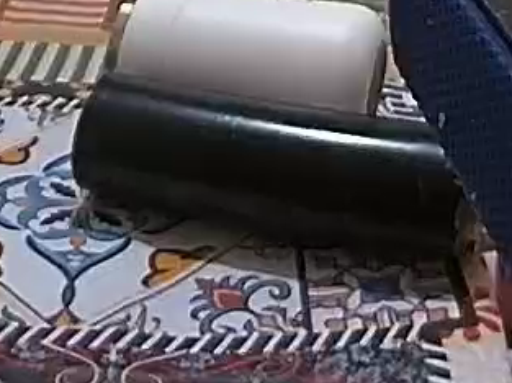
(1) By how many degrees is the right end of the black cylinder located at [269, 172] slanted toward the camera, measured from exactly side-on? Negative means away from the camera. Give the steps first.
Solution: Ends: right [464, 201]; left [75, 131]
Axis, left to right (right, down, forward): [0.96, 0.22, -0.20]
Result: 11
